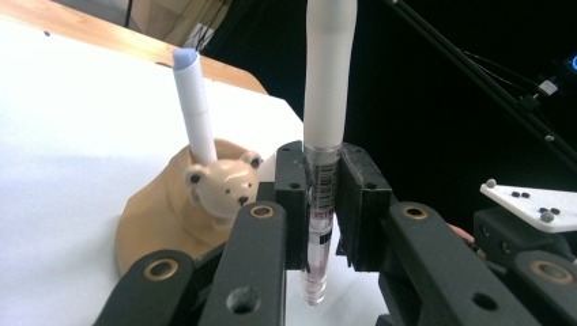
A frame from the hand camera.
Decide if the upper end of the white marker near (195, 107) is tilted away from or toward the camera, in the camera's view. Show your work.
Ends: upper (184, 47); lower (205, 163)
Axis, lower to upper (right, down, forward): (-0.01, -0.85, -0.53)
Result: Toward the camera.

